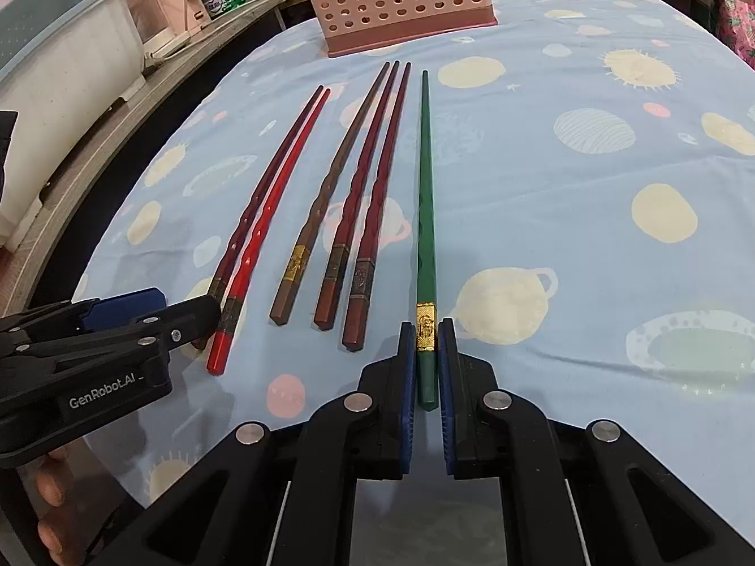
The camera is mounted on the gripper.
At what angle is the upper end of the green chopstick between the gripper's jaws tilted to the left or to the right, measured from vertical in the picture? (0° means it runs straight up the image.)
0 deg
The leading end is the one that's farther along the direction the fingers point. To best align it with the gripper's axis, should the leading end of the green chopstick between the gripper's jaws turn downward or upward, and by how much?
turn it 38 deg down
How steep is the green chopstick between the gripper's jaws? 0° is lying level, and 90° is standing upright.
1 deg
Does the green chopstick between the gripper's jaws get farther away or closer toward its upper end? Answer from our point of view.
farther away
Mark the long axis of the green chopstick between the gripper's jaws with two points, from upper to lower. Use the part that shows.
x=425, y=70 and x=427, y=410
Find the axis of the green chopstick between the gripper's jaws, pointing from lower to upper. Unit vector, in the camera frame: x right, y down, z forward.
[0.07, -0.85, 0.52]
